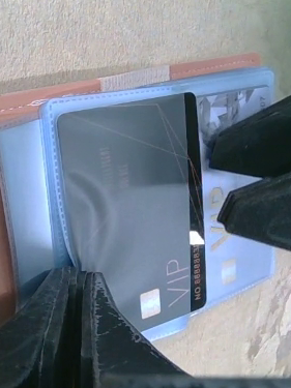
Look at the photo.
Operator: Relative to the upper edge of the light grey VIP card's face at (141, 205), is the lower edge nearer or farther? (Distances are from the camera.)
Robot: Farther
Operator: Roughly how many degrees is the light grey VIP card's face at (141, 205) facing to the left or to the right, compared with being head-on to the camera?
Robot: 38 degrees right
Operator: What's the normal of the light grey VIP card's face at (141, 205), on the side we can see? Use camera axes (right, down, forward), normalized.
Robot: x=0.61, y=0.15, z=-0.78
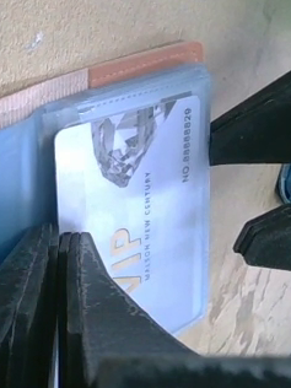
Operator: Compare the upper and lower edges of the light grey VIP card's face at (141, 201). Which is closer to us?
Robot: Upper
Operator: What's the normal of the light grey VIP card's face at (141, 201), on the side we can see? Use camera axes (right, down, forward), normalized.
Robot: x=0.69, y=0.26, z=-0.67
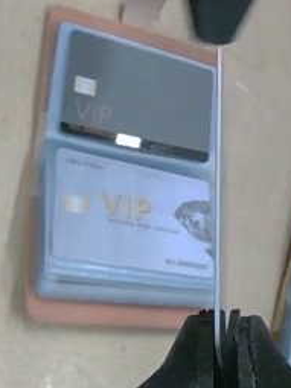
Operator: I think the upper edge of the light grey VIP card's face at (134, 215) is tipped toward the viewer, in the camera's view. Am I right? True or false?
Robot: False
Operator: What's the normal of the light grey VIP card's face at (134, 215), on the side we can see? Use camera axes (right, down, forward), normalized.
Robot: x=0.48, y=-0.34, z=-0.81
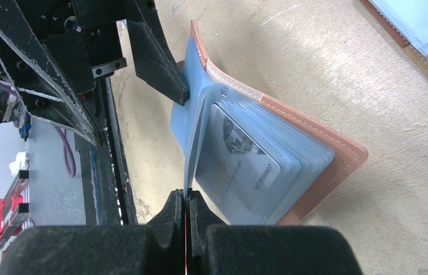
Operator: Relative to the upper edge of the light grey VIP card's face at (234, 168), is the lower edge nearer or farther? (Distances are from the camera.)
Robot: Farther
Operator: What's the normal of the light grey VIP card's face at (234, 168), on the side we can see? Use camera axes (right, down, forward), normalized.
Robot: x=-0.71, y=0.30, z=-0.64
